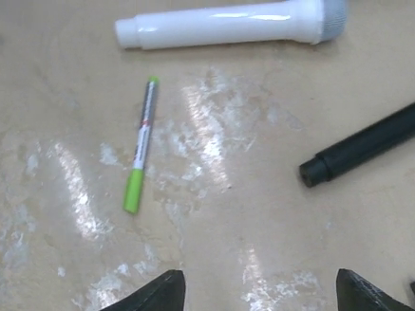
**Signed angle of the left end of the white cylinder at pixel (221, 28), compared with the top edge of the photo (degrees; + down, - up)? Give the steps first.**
Ends: left (116, 34); right (323, 23)
Result: 3

